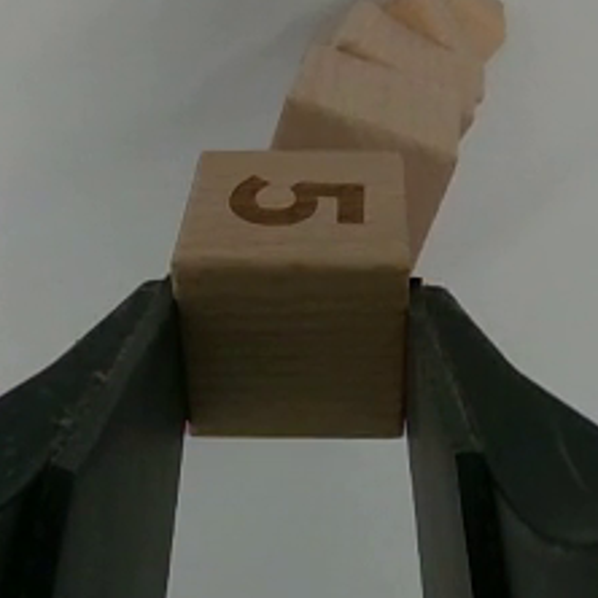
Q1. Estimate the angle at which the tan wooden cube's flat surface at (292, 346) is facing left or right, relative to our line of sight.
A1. 5° left

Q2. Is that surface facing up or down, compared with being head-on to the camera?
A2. down

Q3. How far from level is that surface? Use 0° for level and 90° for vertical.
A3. 5°

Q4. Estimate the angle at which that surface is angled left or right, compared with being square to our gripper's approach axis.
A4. 2° left

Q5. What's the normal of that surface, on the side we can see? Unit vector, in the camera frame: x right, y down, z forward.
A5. x=-0.06, y=0.53, z=-0.84

